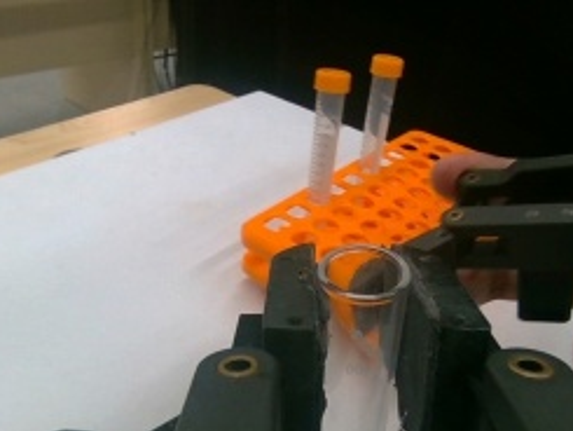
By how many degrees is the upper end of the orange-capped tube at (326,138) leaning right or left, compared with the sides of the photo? Right by 7 degrees.
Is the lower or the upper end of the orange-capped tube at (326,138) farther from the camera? Lower.
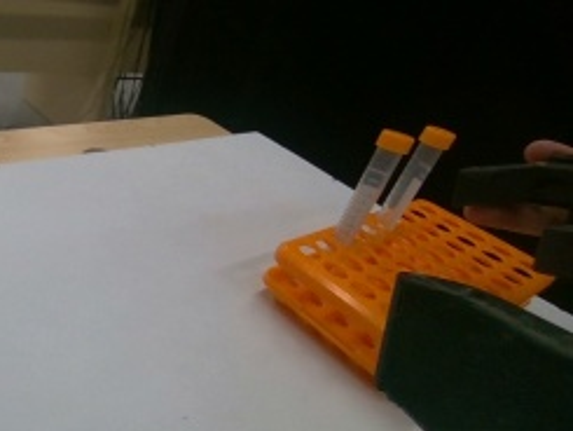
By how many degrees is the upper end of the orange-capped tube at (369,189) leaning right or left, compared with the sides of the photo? Right by 28 degrees.
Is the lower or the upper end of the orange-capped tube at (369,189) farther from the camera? Lower.
